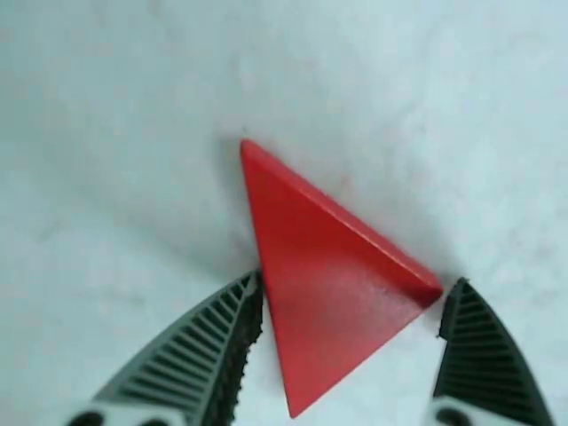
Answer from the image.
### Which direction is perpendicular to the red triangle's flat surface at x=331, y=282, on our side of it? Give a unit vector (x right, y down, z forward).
(-0.06, 0.44, -0.89)

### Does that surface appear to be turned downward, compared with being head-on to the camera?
yes

